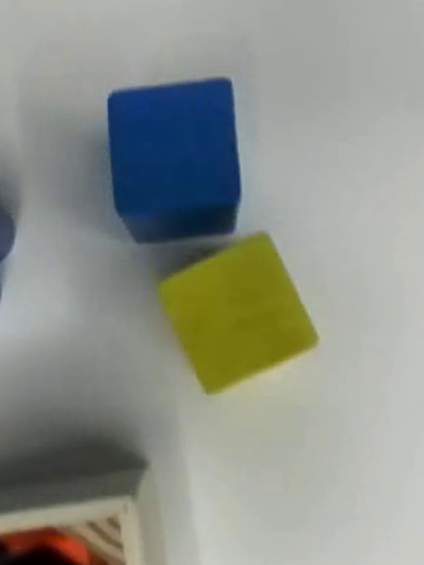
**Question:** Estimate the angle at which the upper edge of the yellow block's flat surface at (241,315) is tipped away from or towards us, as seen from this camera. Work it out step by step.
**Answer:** Normal (right, down, forward): [0.03, -0.11, -0.99]
Result: Away by 4 degrees.

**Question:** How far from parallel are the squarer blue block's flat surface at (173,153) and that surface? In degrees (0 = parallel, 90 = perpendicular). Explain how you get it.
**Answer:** Normal (right, down, forward): [0.00, -0.07, -1.00]
Other normal: [0.03, -0.11, -0.99]
Result: 3 degrees.

